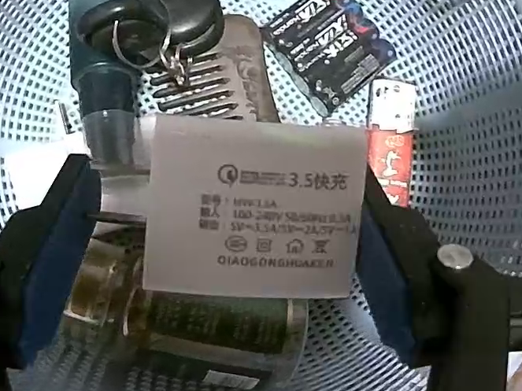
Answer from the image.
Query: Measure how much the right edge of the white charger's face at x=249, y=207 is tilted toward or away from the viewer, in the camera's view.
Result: 6° away
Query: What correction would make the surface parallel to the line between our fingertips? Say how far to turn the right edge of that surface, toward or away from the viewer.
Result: Turn it 2° toward the viewer
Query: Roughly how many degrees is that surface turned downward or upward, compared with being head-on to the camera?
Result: 7° down
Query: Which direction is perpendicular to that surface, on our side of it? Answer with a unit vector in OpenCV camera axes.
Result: x=0.13, y=0.09, z=-0.99
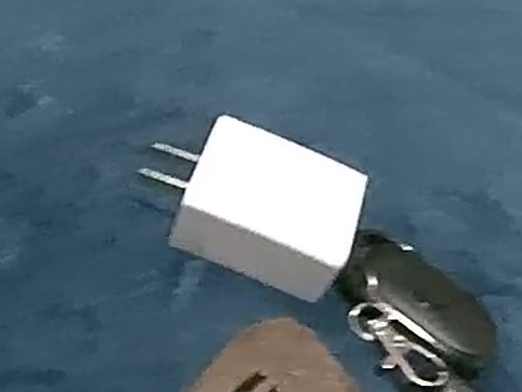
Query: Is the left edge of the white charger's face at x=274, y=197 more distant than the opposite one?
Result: No
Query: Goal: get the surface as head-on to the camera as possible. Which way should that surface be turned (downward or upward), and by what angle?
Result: Turn it 38° down
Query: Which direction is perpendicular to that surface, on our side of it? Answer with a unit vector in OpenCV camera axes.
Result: x=0.28, y=-0.60, z=-0.75
